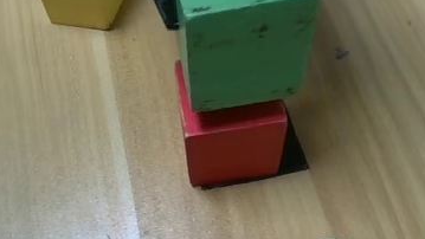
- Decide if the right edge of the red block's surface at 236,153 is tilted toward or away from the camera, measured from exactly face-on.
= Away from the camera.
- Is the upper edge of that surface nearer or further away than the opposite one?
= Nearer.
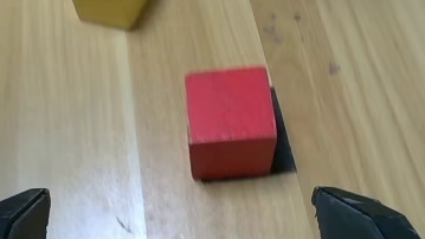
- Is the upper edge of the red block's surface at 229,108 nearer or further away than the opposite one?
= Further away.
